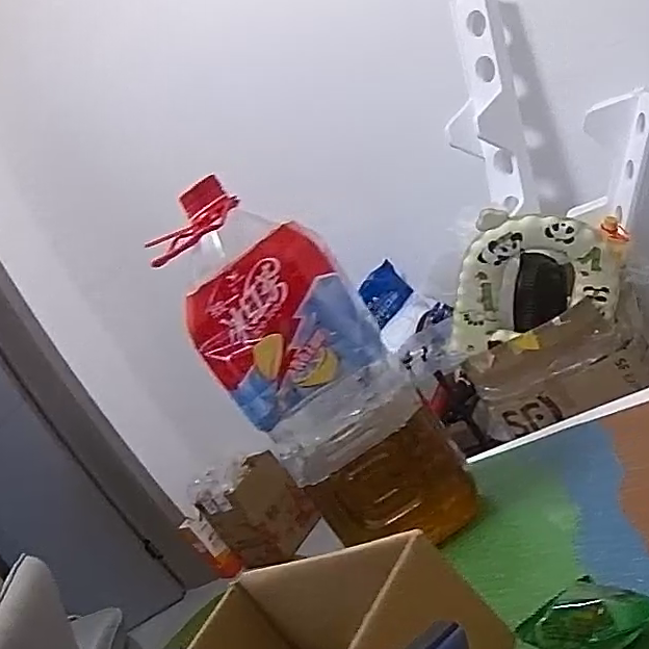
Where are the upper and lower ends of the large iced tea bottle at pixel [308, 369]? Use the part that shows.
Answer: [196, 184] and [431, 550]
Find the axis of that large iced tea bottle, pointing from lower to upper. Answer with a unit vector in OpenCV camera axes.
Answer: x=-0.54, y=-0.84, z=-0.10
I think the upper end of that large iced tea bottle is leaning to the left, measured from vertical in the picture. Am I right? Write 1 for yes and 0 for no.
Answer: 1
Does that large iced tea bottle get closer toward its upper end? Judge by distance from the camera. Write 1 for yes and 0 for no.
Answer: 1
